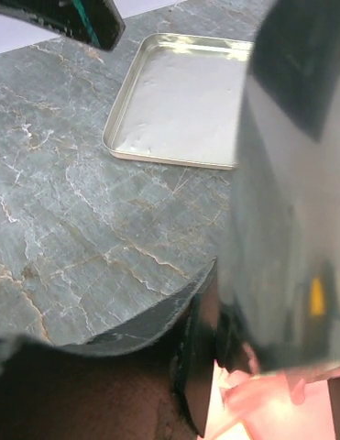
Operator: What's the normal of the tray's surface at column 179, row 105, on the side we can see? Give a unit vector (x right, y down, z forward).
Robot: x=-0.18, y=-0.50, z=-0.85
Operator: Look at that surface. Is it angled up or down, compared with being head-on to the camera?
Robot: Up.
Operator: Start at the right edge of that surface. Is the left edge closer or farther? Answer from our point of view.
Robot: Farther.
